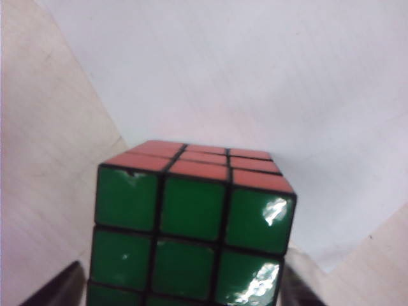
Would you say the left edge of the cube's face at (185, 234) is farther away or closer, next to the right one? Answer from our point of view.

farther away

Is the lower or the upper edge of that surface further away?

lower

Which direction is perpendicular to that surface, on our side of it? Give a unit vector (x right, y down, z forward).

(-0.11, 0.14, -0.98)

